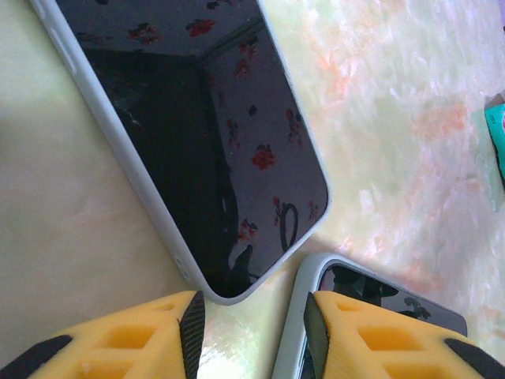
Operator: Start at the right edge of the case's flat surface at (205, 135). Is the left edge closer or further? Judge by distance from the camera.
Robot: Closer.
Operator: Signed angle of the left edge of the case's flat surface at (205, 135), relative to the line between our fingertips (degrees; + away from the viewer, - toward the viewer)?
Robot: -41
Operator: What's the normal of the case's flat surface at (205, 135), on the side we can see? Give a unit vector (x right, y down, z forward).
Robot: [0.64, -0.08, -0.77]
